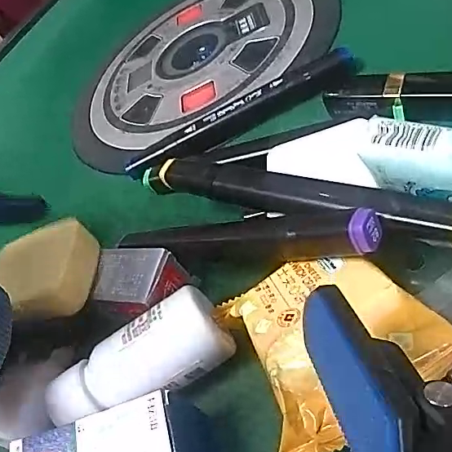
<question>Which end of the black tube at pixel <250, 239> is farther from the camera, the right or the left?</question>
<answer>Left.</answer>
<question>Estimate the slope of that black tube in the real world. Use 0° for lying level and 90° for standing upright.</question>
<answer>5 degrees.</answer>
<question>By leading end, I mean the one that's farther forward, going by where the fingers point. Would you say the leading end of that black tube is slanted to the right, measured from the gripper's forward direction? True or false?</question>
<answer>False.</answer>
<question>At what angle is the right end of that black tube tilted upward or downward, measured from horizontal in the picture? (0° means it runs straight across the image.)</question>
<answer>3 degrees up.</answer>
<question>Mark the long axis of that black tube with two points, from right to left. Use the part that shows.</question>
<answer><381, 231> and <117, 243></answer>
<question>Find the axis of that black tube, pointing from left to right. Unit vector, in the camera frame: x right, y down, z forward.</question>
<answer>(0.81, -0.05, -0.59)</answer>
